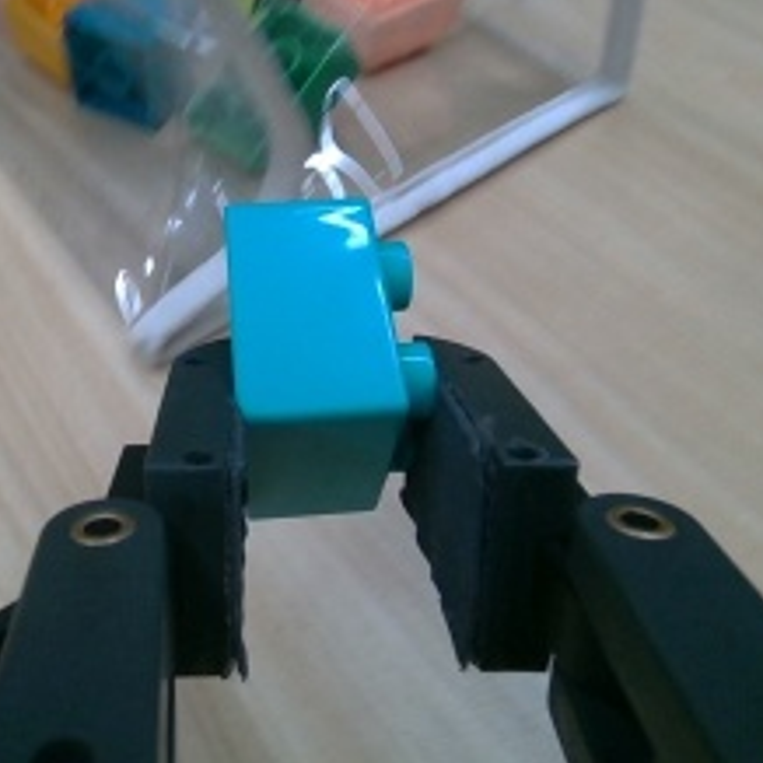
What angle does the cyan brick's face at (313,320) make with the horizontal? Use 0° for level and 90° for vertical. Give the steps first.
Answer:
Normal (right, down, forward): x=0.13, y=-0.45, z=-0.88
Up: x=0.17, y=-0.57, z=-0.80
Result: 9°
